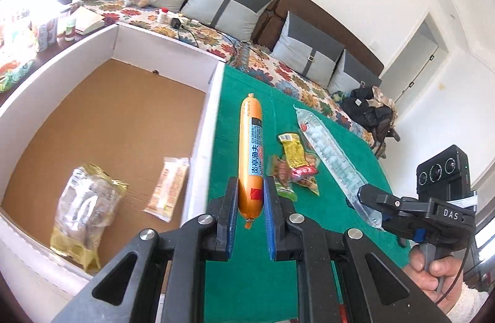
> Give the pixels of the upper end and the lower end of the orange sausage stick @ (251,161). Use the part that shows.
(251,93) and (251,228)
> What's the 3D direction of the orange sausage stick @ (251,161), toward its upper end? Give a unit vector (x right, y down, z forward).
[0.01, -0.93, 0.37]
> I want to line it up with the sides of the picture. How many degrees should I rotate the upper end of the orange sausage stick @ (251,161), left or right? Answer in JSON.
{"turn": "none", "degrees": 0}
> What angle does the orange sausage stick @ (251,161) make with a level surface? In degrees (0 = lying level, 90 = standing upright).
15 degrees
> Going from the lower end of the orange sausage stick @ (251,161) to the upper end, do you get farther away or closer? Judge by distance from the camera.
farther away
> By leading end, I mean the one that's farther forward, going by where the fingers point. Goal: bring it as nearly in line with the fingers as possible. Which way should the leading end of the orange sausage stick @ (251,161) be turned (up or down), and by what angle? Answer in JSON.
{"turn": "down", "degrees": 44}
